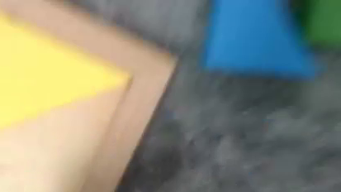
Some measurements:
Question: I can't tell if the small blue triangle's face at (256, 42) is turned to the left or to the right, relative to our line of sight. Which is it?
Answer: To the right.

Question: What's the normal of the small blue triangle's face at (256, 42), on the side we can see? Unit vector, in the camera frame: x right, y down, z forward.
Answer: (0.22, 0.10, -0.97)

